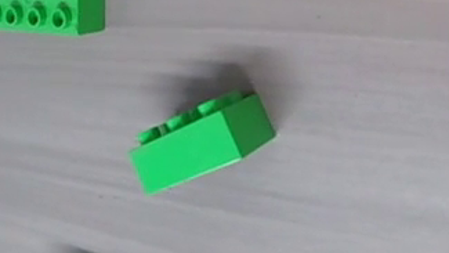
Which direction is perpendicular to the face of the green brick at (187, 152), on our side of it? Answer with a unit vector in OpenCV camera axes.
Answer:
(-0.46, 0.24, -0.85)
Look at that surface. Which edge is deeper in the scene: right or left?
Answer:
left
